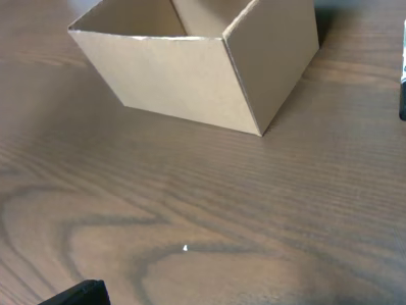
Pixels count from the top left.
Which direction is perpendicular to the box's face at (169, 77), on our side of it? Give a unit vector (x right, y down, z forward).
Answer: x=-0.51, y=0.77, z=-0.37
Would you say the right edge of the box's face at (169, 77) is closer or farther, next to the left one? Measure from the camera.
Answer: closer
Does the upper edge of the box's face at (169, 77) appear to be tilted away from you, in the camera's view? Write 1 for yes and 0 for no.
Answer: 0
